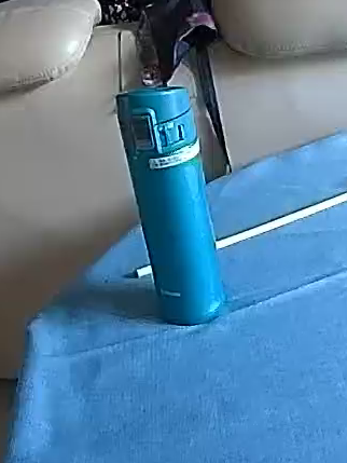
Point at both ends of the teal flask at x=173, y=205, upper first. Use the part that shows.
x=151, y=84 and x=195, y=325

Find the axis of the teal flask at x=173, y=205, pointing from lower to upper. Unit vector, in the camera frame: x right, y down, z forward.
x=-0.16, y=-0.85, z=-0.50

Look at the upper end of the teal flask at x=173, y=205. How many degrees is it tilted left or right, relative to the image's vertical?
Left by 10 degrees

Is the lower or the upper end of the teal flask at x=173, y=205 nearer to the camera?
The upper end

